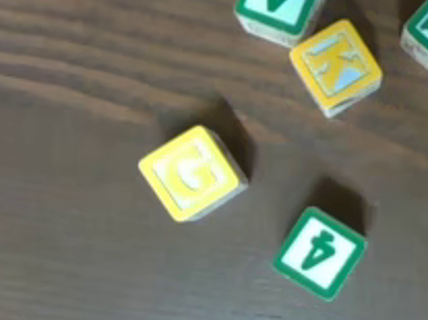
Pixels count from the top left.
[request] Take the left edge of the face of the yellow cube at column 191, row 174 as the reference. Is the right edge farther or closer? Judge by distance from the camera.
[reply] Closer.
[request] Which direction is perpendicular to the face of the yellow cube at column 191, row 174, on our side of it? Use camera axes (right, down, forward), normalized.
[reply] [-0.20, -0.06, -0.98]
